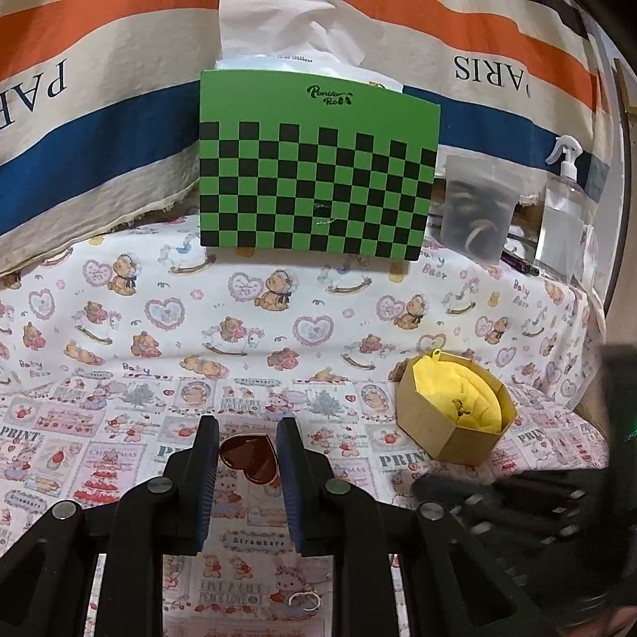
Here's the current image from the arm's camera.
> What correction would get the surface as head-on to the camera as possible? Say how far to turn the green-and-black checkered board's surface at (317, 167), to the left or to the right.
Turn it to the left by 12 degrees
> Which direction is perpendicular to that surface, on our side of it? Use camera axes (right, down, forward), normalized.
[0.18, 0.51, -0.84]
